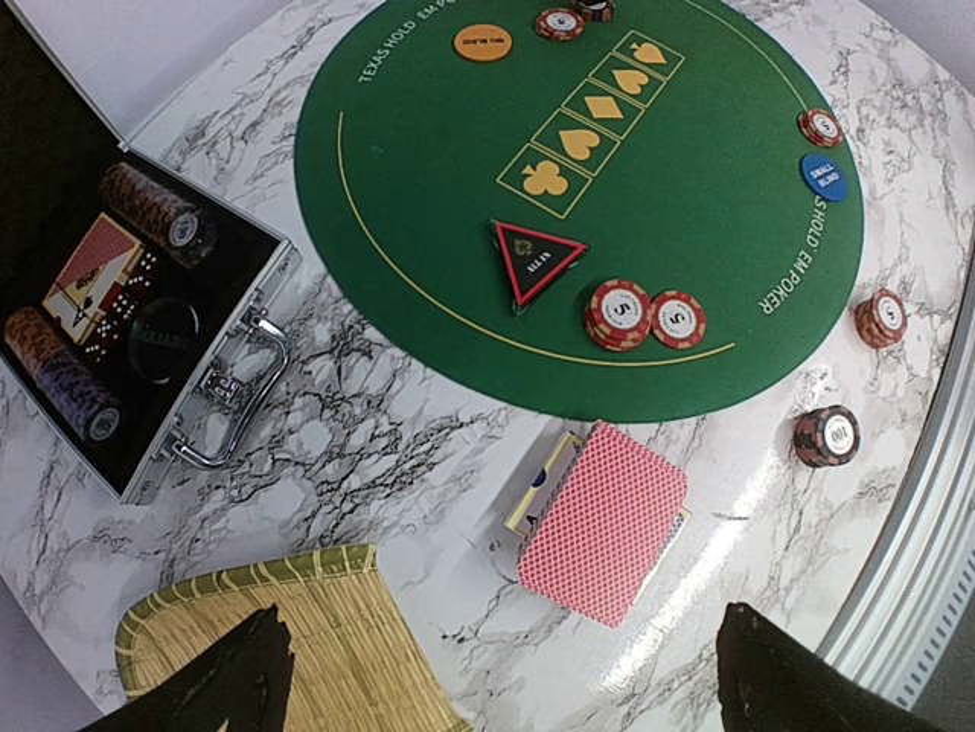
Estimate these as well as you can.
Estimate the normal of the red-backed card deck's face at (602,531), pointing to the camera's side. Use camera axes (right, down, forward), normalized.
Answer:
(0.00, -0.24, -0.97)
